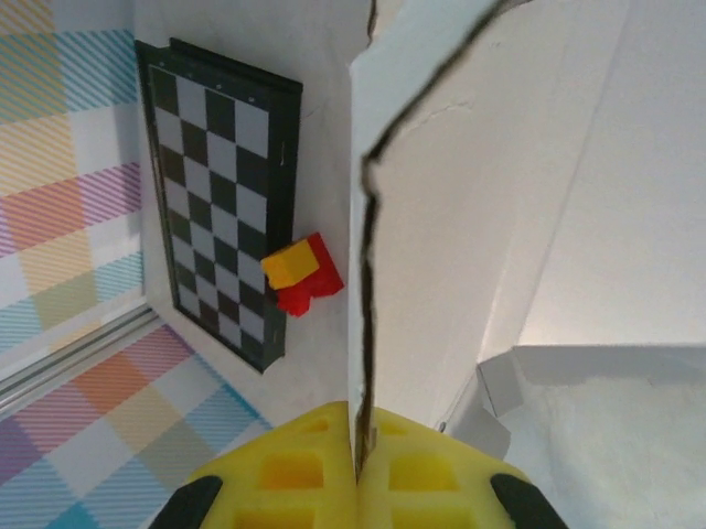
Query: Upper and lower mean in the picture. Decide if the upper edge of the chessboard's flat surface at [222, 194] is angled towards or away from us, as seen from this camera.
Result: towards us
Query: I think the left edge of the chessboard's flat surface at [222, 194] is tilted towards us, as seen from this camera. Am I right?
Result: no
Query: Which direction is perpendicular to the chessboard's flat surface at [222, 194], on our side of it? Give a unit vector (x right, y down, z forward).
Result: (-0.57, 0.43, -0.70)
